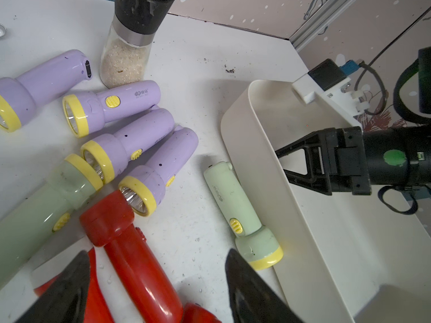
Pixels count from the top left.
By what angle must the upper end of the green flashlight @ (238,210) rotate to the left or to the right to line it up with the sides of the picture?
turn it 28 degrees to the right
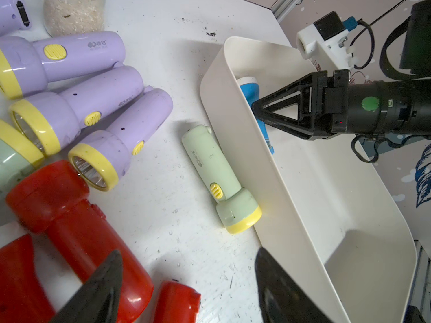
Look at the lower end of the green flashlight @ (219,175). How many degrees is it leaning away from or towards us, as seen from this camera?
1 degree towards us
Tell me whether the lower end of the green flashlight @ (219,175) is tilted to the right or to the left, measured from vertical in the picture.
to the right
